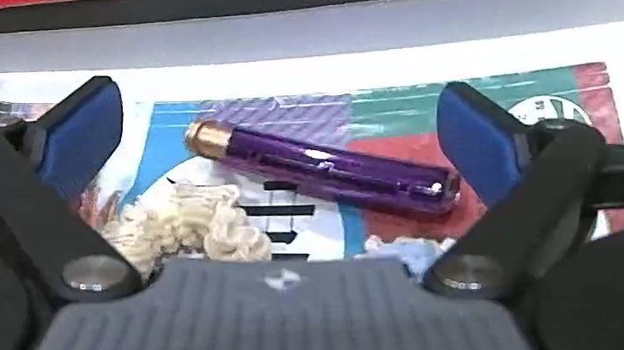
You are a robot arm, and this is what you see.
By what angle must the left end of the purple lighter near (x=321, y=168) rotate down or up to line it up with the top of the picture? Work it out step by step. Ends: left (x=186, y=130); right (x=457, y=199)
Result: Turn it 14 degrees down.
